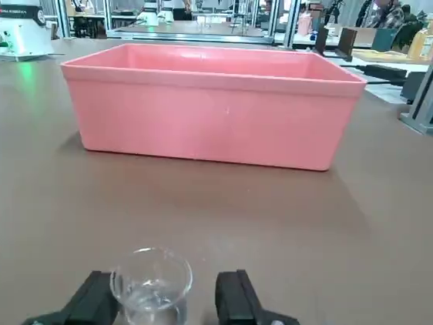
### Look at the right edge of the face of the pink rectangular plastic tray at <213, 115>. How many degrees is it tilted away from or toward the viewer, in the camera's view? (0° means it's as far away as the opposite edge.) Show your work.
Normal (right, down, forward): x=-0.06, y=0.52, z=-0.85
Result: 4 deg toward

